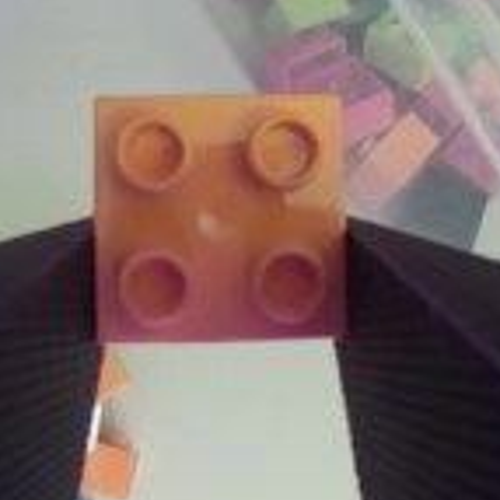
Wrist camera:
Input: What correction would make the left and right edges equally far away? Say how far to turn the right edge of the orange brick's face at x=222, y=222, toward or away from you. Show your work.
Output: Normal (right, down, forward): [0.03, 0.10, -0.99]
Result: 0 deg
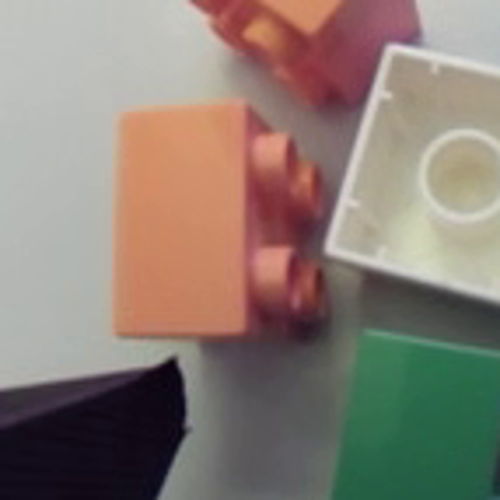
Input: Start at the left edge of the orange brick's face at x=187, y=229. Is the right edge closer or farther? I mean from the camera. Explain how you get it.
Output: Normal (right, down, forward): [-0.29, -0.13, -0.95]
Result: closer
